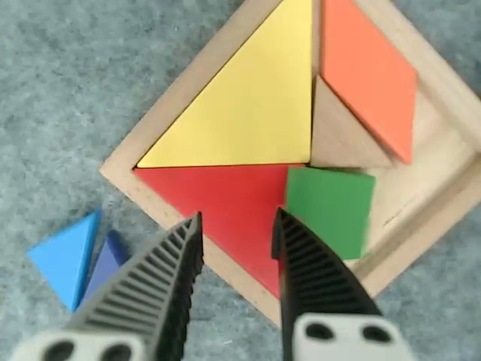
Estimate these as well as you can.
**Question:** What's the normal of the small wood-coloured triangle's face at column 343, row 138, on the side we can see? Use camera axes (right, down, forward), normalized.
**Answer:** [0.01, 0.19, -0.98]

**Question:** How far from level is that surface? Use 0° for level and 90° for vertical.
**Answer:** 1 degree

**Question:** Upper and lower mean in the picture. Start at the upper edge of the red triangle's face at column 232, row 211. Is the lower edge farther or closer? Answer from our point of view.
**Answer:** Farther

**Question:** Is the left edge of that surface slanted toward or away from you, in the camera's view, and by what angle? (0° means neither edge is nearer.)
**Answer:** Away from me by 2 degrees

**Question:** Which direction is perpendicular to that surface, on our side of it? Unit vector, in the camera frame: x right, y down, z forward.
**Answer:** [0.00, 0.19, -0.98]

